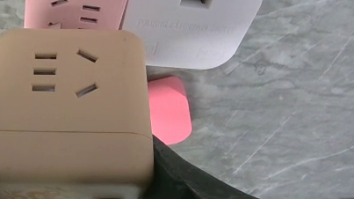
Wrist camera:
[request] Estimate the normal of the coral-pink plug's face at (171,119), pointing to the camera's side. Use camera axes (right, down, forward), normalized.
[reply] [0.19, 0.72, -0.67]
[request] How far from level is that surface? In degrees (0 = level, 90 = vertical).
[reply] 1 degree
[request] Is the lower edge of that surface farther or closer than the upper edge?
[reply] farther
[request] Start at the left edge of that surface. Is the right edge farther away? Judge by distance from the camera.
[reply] yes
